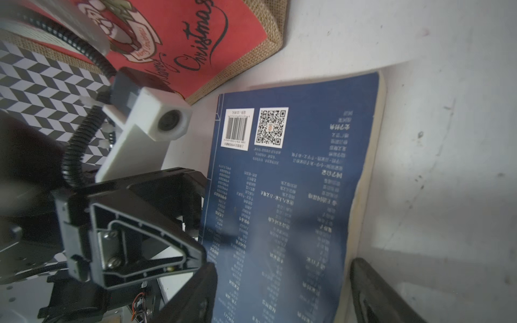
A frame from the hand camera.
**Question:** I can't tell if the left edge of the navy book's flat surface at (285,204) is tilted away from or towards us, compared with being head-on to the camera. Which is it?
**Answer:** Away from us

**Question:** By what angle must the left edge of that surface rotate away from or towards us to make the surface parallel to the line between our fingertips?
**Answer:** Turn it towards us by 39°

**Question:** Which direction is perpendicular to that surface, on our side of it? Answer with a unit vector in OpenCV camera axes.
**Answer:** (-0.67, -0.11, -0.74)

